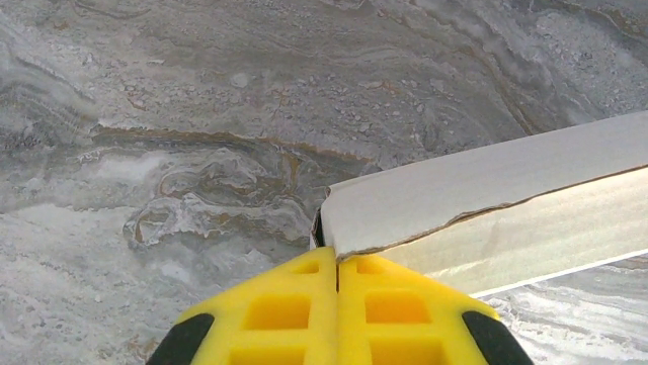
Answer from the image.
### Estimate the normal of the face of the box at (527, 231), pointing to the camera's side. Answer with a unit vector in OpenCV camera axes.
(0.20, 0.38, -0.91)

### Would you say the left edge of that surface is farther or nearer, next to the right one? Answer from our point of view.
nearer

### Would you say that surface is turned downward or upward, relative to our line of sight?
down

